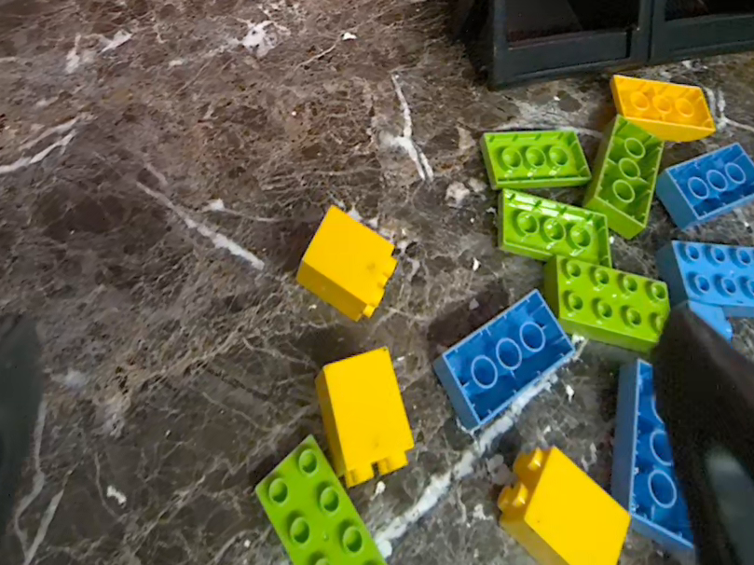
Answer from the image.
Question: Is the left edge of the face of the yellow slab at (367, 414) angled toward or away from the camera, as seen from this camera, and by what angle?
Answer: Toward by 12 degrees

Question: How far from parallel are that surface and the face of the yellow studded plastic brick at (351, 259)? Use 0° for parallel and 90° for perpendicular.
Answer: 1 degree

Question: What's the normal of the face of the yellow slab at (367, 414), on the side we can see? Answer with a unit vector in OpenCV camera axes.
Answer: x=0.22, y=-0.27, z=-0.94

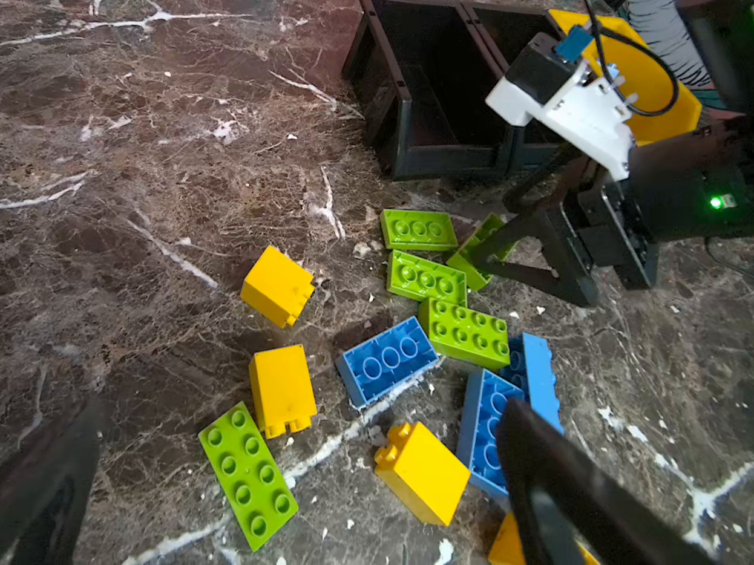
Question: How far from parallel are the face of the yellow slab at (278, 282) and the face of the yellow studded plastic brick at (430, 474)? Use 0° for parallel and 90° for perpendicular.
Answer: 1 degree

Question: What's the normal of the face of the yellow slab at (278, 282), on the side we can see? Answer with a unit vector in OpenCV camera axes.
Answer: x=0.37, y=-0.36, z=-0.85

